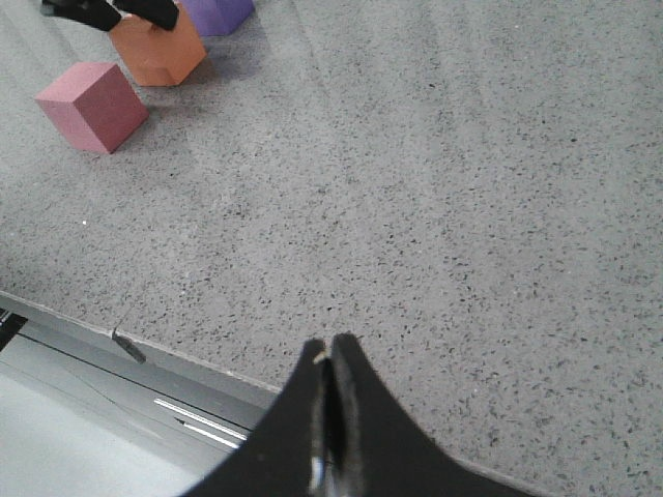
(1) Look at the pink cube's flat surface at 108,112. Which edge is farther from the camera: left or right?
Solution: Right
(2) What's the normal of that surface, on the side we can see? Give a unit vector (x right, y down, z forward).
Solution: x=0.84, y=0.24, z=-0.49
